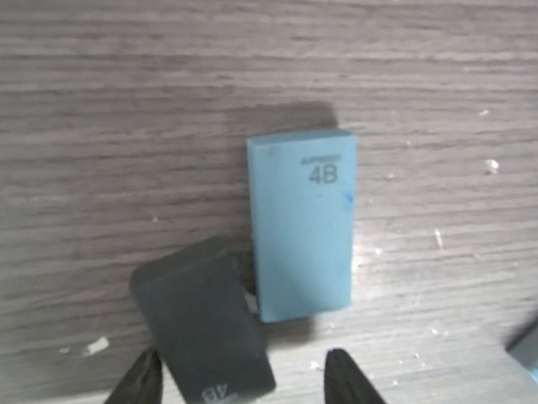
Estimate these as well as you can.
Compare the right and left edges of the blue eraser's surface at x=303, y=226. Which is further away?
the right edge
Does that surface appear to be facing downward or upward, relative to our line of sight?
downward
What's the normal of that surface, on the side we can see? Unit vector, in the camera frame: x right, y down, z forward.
[0.25, 0.35, -0.90]
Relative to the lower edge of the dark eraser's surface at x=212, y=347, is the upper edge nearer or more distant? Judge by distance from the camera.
nearer
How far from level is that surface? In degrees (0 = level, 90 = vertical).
4 degrees
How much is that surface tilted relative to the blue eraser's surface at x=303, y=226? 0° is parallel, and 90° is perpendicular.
4 degrees
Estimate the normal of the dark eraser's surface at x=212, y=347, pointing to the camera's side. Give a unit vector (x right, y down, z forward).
[0.23, 0.29, -0.93]
